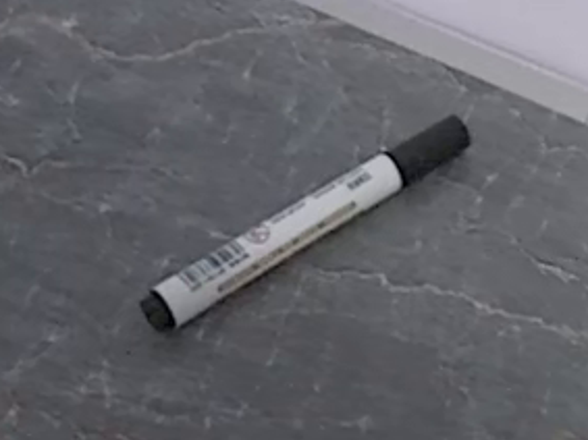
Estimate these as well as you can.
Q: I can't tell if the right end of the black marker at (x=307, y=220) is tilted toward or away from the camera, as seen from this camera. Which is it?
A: Away.
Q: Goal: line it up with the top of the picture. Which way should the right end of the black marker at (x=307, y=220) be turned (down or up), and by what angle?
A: Turn it down by 31°.
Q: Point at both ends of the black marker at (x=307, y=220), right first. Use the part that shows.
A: (x=466, y=127) and (x=145, y=317)
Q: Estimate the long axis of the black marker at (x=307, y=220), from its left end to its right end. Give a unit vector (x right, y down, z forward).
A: x=0.81, y=-0.46, z=0.37
